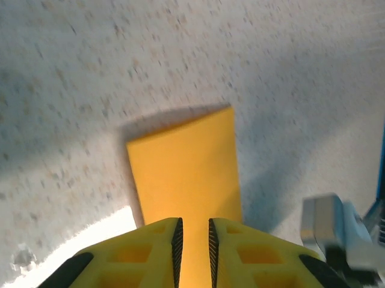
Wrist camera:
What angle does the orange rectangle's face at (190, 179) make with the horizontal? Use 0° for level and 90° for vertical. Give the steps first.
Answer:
Normal (right, down, forward): [0.65, 0.15, -0.74]
Up: [0.63, 0.15, -0.76]
Result: 1°
